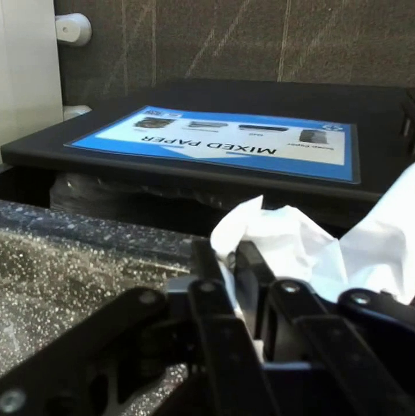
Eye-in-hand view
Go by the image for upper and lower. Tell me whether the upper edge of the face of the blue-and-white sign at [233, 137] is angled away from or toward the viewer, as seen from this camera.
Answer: away from the viewer
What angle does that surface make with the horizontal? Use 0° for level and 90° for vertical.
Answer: 90 degrees
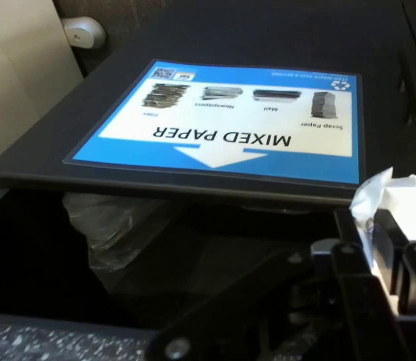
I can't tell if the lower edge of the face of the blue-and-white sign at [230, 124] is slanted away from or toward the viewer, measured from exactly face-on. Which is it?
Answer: toward the viewer
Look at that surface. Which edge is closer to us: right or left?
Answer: the right edge
